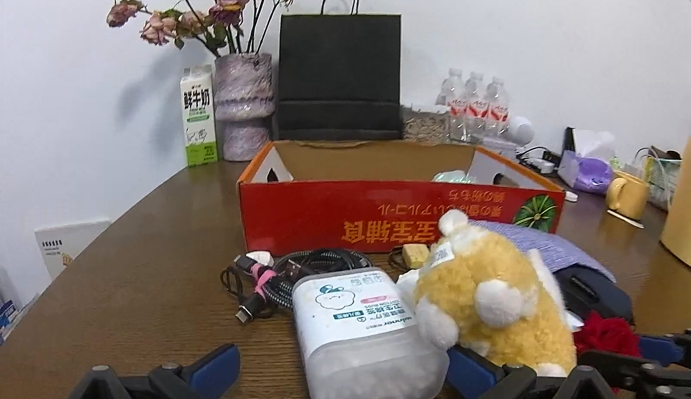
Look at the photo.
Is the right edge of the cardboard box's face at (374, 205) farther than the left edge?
Yes

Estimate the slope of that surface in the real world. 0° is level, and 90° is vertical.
88°

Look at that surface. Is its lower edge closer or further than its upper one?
Further

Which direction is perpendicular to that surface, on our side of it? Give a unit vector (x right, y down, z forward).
(0.10, 0.37, -0.92)

